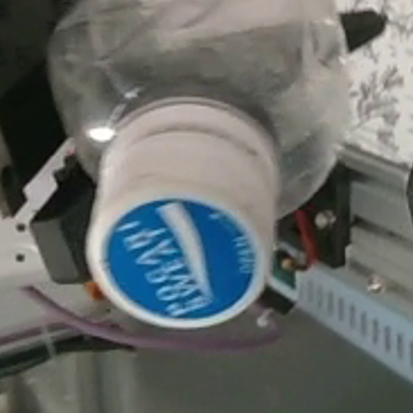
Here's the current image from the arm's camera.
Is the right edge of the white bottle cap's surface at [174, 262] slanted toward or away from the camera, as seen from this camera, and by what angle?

Toward the camera by 8 degrees

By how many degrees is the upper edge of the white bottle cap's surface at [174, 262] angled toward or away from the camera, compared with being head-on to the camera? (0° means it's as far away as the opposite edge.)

Toward the camera by 40 degrees

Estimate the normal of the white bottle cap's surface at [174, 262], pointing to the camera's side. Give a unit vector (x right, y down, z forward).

(-0.08, 0.60, -0.80)

